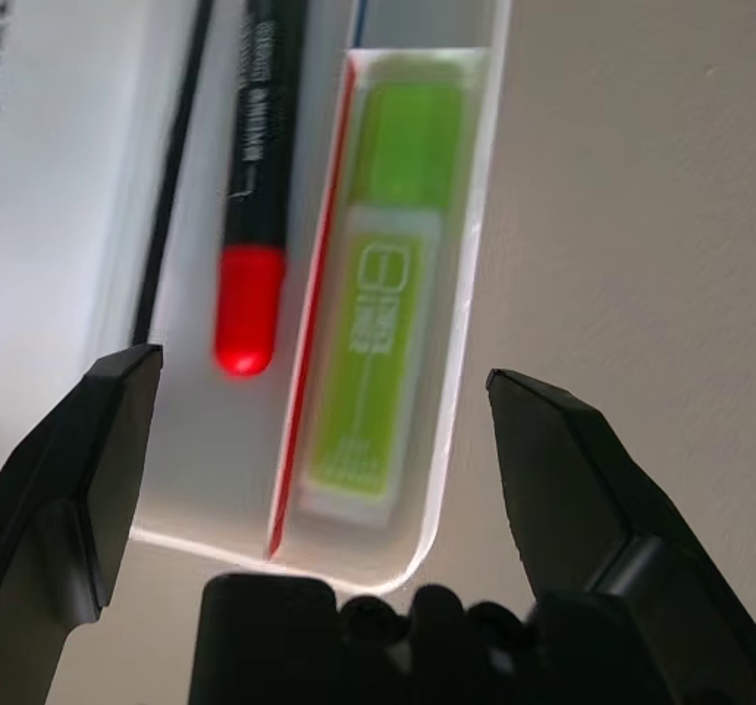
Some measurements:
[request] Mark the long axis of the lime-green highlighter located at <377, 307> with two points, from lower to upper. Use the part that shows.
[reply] <341, 519> and <415, 78>
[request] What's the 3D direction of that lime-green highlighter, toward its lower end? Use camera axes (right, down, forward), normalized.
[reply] [-0.16, 0.98, -0.11]
